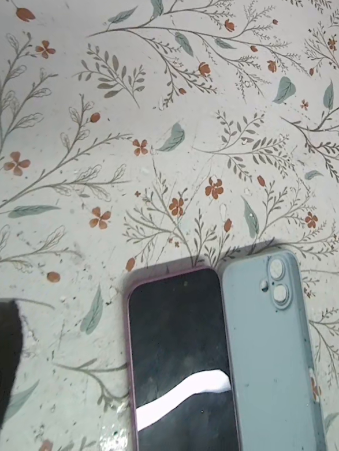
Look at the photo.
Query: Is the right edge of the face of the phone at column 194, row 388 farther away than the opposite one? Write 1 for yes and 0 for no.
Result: 1
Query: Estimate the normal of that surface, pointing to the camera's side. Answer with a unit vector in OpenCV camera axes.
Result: [0.39, 0.07, -0.92]
